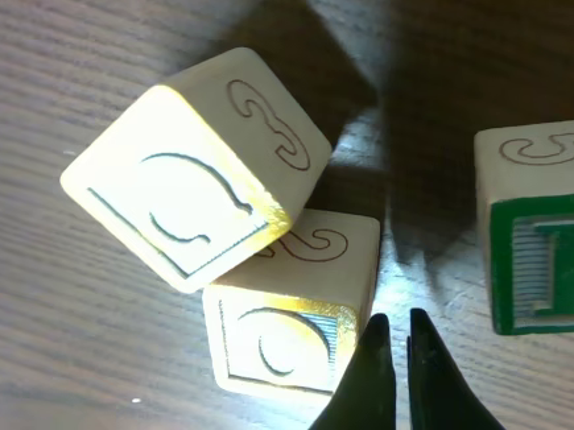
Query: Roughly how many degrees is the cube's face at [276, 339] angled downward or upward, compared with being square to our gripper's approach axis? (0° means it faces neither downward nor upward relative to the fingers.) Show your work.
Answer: Normal (right, down, forward): [-0.30, 0.47, -0.83]
Fingers: [0.21, -0.46, 0.86]
Result: 0°
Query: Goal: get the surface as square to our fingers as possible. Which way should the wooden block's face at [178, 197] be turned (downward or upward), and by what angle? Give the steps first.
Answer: Normal (right, down, forward): [-0.30, 0.50, -0.82]
Fingers: [0.21, -0.46, 0.86]
Result: Turn it up by 2°
